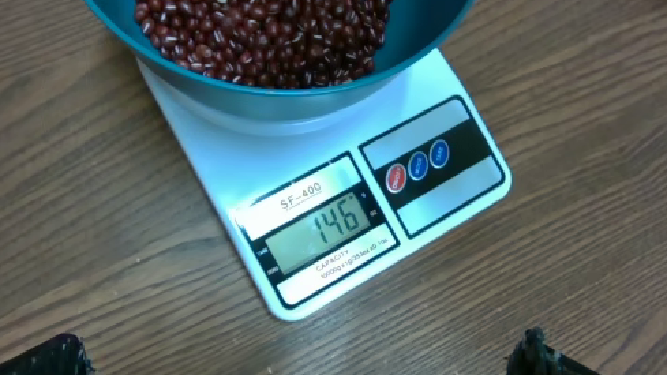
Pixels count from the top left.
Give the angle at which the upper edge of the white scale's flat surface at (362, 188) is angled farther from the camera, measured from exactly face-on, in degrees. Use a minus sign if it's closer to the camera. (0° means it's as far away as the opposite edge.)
10
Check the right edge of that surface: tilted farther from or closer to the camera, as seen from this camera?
Farther.
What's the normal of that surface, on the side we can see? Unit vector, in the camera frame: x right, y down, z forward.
[0.22, -0.16, -0.96]
